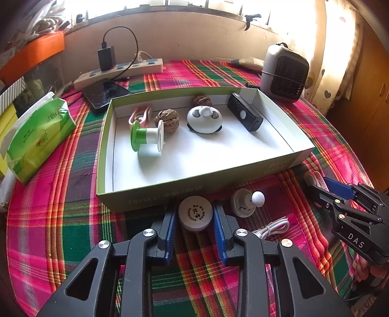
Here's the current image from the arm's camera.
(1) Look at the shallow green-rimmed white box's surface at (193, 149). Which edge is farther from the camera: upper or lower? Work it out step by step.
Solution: Normal (right, down, forward): [0.10, -0.62, -0.78]
Result: the upper edge
